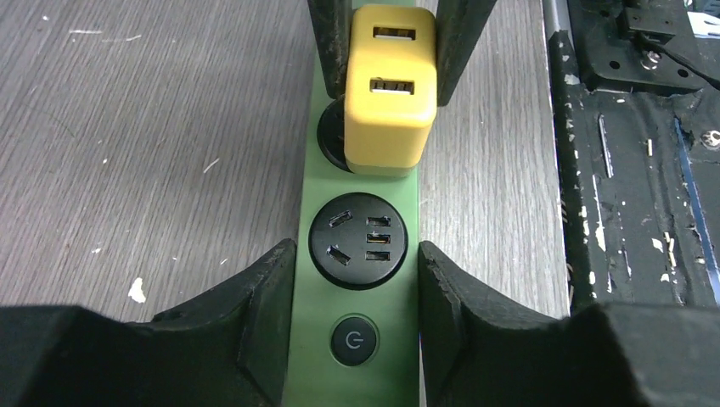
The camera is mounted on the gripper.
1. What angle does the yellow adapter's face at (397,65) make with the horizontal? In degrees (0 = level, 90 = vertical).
7°.
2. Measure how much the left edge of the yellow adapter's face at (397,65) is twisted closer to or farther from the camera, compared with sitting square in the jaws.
2° closer.
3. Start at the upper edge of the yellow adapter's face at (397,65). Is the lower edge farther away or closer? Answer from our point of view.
Closer.
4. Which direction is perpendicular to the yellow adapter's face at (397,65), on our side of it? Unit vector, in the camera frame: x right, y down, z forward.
(0.03, -0.25, -0.97)
